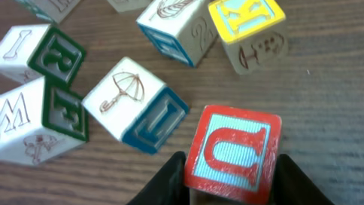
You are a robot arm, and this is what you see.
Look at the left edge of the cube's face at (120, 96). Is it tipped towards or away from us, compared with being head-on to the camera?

Away.

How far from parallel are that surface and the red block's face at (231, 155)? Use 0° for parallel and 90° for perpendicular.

5 degrees.

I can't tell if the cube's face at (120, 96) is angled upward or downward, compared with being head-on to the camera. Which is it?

Up.

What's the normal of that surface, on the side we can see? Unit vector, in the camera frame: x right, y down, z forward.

(-0.40, -0.37, -0.84)

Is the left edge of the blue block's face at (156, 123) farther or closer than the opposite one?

Closer.

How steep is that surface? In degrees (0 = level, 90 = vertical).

90 degrees.

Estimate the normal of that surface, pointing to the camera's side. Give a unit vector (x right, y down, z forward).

(0.67, 0.48, -0.57)

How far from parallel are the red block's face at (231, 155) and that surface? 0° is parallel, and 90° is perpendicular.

86 degrees.

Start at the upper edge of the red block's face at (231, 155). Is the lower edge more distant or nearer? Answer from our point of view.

Nearer.

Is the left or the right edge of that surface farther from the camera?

Left.

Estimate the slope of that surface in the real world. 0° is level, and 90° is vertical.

5 degrees.

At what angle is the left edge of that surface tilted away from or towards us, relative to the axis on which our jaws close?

7 degrees away.

